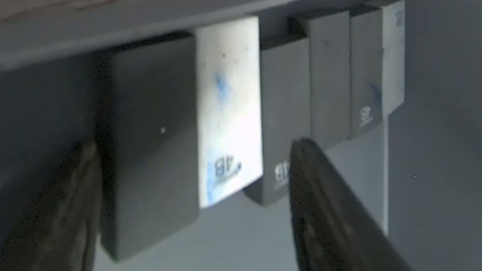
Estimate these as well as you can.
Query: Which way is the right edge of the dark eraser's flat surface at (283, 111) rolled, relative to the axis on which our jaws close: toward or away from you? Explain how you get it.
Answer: Normal (right, down, forward): x=0.70, y=0.32, z=-0.63
Line between the fingertips: x=0.99, y=-0.03, z=0.12
Result: away
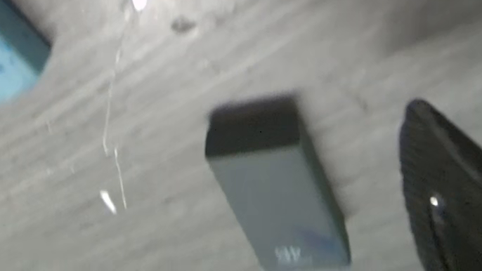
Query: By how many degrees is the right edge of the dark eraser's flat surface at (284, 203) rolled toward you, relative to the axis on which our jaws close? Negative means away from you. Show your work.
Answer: Normal (right, down, forward): x=-0.02, y=0.80, z=-0.60
Line between the fingertips: x=0.99, y=-0.02, z=0.11
Result: 6
